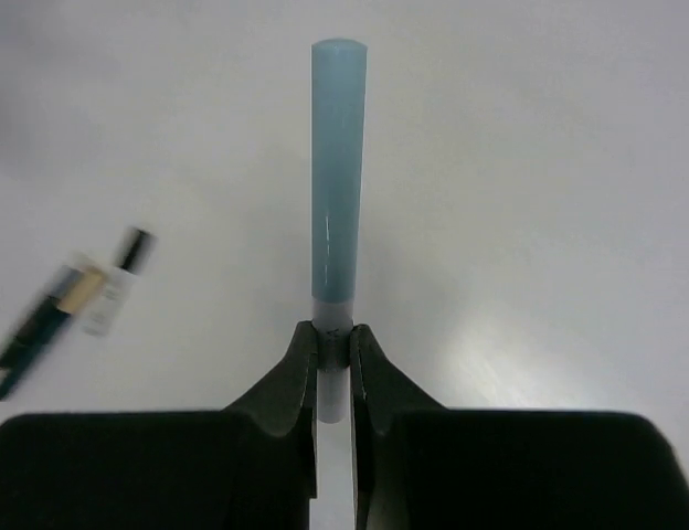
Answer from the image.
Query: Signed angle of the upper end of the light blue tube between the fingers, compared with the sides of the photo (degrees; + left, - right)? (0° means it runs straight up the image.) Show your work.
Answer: Ends: upper x=337, y=39; lower x=335, y=303
Result: 0
